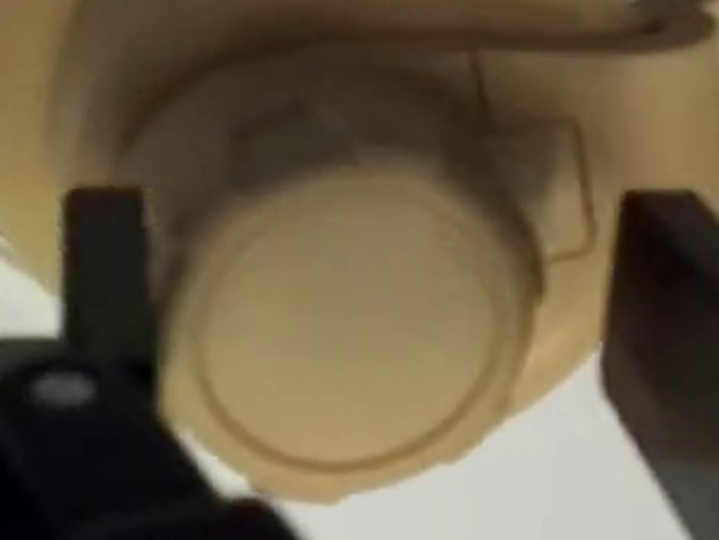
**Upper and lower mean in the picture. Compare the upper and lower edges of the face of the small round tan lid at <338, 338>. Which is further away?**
Lower.

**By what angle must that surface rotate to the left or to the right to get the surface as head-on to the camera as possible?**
Turn it 15 degrees left.

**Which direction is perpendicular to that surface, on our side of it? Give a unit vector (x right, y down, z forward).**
x=0.24, y=0.43, z=-0.87

